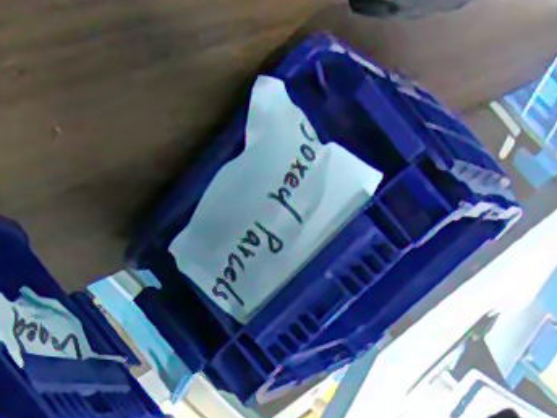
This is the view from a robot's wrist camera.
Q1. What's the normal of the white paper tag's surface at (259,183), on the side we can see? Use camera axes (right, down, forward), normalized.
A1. x=-0.26, y=0.07, z=-0.96

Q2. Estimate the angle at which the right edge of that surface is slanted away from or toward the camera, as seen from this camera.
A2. 16 degrees toward the camera

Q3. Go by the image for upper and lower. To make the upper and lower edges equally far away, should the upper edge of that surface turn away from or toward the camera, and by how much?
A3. turn it 3 degrees away from the camera

